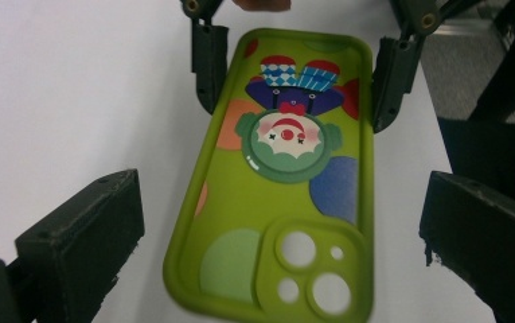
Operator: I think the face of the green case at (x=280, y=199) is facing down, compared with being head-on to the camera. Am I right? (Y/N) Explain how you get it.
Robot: Normal (right, down, forward): [-0.07, -0.49, -0.87]
Result: N
